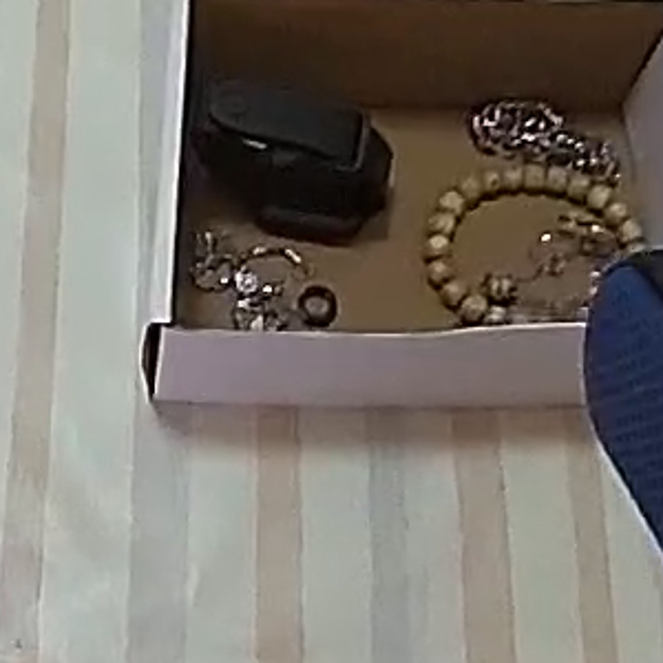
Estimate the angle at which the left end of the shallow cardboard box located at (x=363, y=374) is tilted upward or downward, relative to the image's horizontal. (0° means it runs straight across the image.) Downward by 1 degree.
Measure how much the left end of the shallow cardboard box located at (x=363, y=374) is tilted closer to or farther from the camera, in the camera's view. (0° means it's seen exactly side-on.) Closer to the camera by 7 degrees.
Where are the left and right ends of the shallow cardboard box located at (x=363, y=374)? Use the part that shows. (x=141, y=371) and (x=585, y=367)
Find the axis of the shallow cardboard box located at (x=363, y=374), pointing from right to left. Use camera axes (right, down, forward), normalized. [-1.00, -0.01, -0.09]
